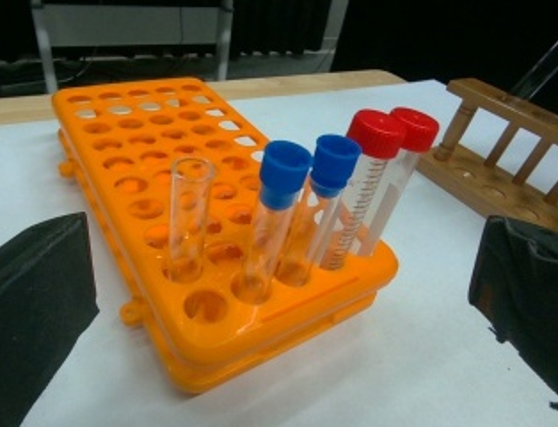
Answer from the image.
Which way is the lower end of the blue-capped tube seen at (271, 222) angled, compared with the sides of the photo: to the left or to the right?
left

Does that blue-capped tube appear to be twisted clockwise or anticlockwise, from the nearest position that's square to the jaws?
clockwise

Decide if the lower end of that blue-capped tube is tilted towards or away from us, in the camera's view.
away

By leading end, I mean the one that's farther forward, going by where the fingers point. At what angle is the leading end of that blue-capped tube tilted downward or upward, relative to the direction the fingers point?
down by 63 deg

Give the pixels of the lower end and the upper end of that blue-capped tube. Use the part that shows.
(248, 303) and (293, 142)

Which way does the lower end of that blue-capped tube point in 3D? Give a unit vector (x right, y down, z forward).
x=-0.21, y=0.71, z=0.68

